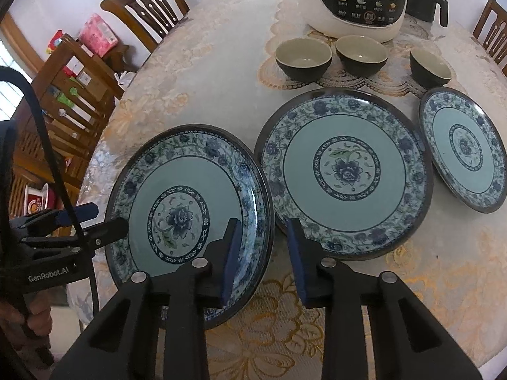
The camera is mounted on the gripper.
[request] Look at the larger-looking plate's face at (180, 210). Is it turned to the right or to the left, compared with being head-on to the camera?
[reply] Left
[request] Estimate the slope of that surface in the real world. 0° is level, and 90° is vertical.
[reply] 4 deg
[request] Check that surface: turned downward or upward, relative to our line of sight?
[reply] Up
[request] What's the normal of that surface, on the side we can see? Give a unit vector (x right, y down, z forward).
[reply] x=-0.28, y=-0.26, z=-0.92
